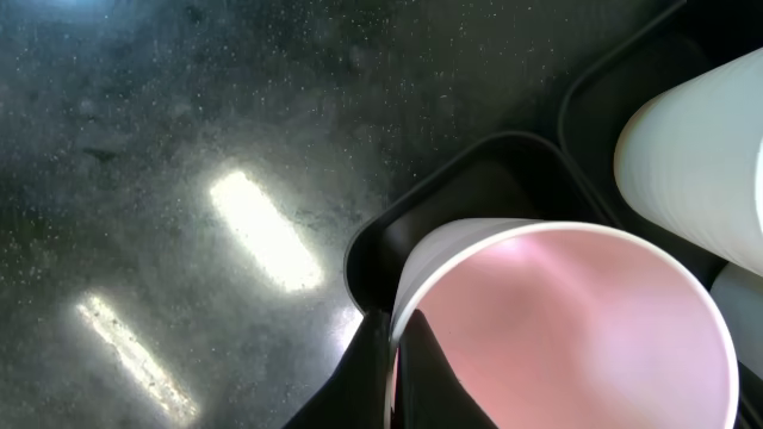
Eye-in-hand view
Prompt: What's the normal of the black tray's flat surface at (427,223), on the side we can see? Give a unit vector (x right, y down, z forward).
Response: [-0.03, 0.07, -1.00]

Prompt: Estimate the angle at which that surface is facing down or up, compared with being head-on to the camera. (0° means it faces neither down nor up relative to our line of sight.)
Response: 5 degrees down

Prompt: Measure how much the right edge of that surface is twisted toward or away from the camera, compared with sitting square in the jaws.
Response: 1 degree away from the camera

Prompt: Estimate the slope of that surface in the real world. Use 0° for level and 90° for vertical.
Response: 2 degrees

